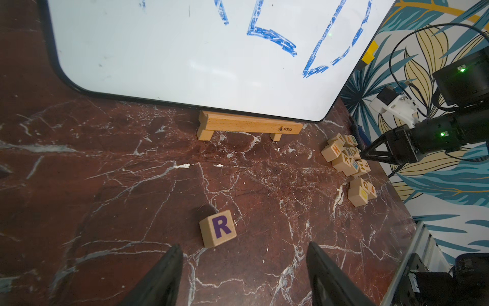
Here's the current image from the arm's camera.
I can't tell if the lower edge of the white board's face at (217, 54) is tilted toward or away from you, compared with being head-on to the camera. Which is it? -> away from me
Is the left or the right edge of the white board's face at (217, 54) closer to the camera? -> the left edge
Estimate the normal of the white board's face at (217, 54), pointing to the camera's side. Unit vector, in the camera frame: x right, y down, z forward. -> (0.49, 0.61, -0.63)
